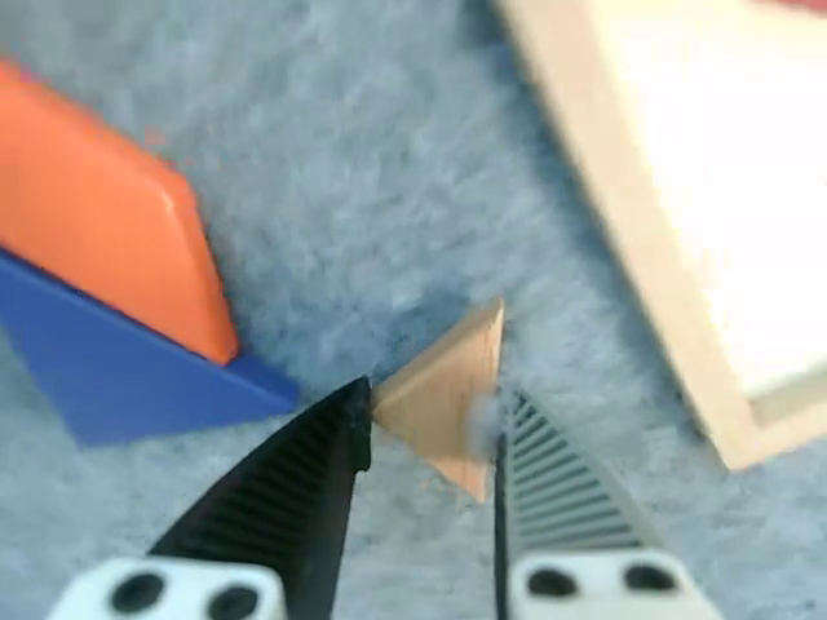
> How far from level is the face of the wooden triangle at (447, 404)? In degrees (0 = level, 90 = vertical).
4°
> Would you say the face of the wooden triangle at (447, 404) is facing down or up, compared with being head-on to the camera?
Down
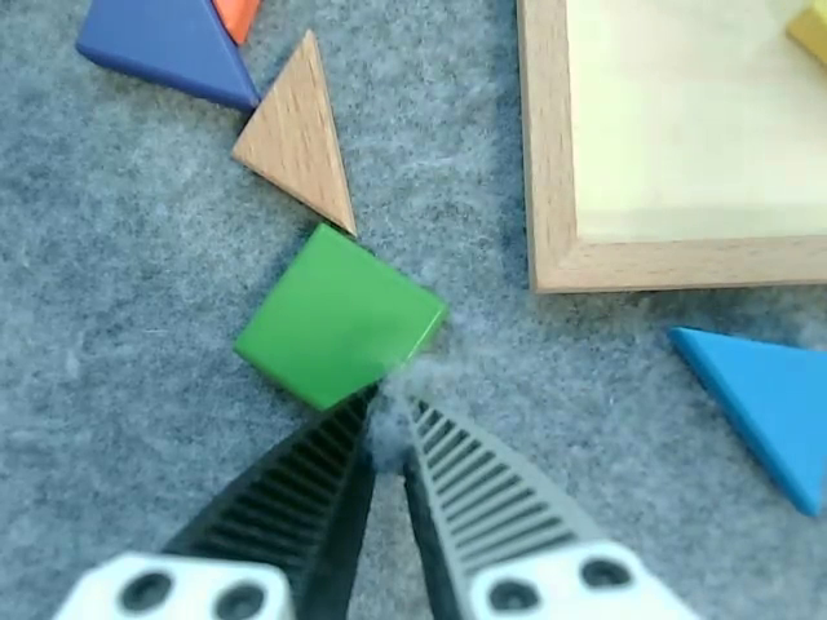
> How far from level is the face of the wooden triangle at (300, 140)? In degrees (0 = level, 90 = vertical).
2°
